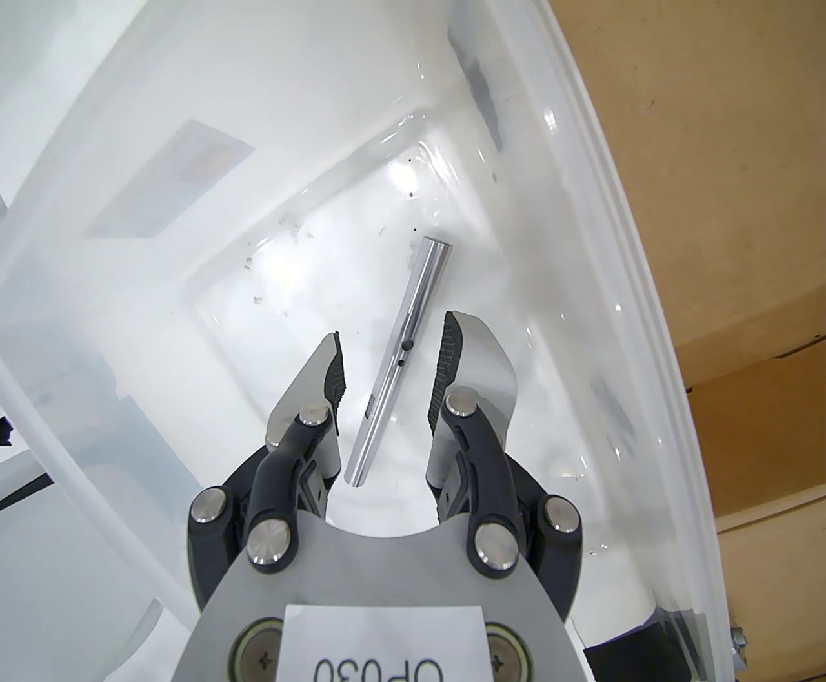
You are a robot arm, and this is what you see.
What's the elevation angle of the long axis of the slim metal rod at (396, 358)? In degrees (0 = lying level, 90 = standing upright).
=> 0 degrees
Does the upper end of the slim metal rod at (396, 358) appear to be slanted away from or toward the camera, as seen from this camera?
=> toward
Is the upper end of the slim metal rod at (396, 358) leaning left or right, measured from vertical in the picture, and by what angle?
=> 19 degrees right
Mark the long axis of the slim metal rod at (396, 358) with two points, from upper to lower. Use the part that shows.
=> (436, 238) and (351, 486)
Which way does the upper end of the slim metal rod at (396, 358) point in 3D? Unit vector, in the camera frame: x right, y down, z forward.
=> x=0.31, y=-0.87, z=-0.39
